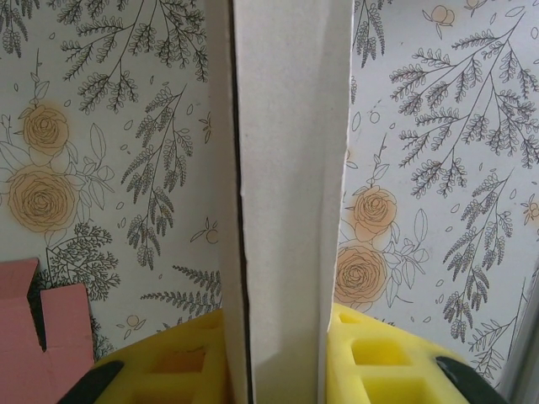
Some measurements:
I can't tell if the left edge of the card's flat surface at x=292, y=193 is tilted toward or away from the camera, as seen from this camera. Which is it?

toward

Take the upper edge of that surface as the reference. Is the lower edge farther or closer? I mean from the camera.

farther

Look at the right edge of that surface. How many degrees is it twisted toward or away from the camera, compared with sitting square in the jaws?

away by 15 degrees

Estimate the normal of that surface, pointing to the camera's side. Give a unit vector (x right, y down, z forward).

x=0.24, y=0.19, z=-0.95

